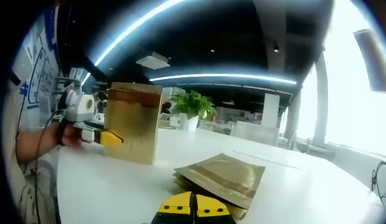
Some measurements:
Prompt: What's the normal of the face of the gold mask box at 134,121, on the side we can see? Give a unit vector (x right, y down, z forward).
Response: (0.14, 0.01, -0.99)

